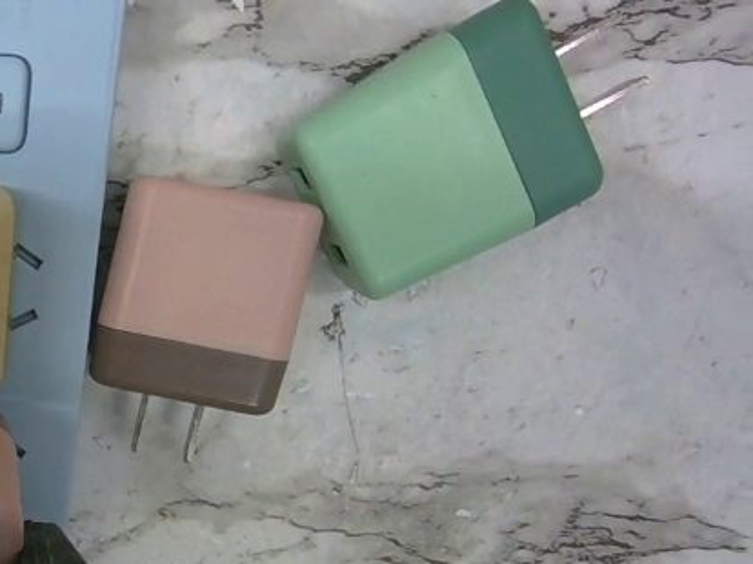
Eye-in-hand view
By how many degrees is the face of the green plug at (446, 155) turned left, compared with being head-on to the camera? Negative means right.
-17
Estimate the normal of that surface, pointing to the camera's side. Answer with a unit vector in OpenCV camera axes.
(0.24, 0.12, -0.96)
